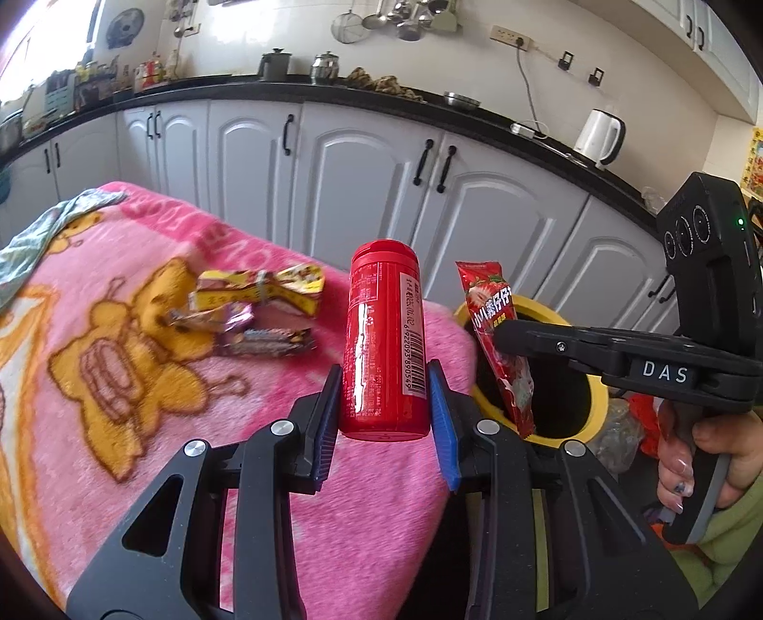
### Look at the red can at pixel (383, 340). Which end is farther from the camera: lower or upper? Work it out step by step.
Ends: lower (384, 441); upper (383, 239)
Axis, upper to lower (right, down, forward): x=0.00, y=0.83, z=-0.56
Result: The upper end

